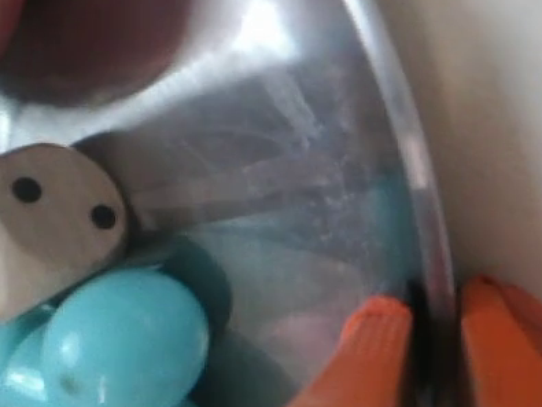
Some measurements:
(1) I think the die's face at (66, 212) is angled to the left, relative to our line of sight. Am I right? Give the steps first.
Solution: Normal (right, down, forward): (0.58, -0.17, -0.79)
Result: no
